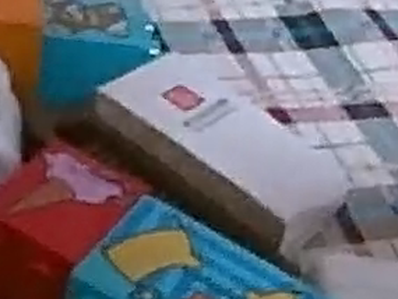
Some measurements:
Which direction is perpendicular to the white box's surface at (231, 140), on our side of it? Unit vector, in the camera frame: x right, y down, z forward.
(0.24, -0.76, -0.60)
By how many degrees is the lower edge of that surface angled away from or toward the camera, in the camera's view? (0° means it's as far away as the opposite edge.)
53 degrees toward the camera
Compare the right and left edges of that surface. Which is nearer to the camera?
The left edge
